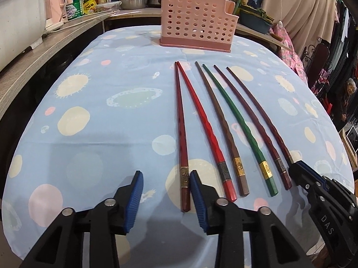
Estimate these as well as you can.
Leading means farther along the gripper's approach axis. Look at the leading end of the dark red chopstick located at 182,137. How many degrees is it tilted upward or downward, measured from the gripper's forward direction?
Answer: Up by 40 degrees.
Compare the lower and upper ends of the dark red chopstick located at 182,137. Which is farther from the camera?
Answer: Upper.
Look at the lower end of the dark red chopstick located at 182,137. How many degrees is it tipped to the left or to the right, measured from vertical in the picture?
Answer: Right by 4 degrees.
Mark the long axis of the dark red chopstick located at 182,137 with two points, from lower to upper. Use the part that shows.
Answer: 185,212 and 175,62
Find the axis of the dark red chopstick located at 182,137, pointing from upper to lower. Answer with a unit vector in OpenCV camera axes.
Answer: [0.05, 0.81, -0.58]
